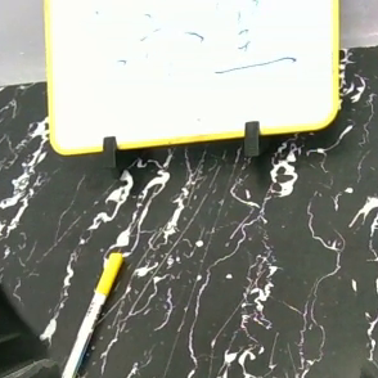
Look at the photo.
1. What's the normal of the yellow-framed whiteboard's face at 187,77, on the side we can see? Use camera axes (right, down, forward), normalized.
[-0.39, -0.19, -0.90]
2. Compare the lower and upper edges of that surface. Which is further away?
upper
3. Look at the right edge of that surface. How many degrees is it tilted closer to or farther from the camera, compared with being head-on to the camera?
25° closer
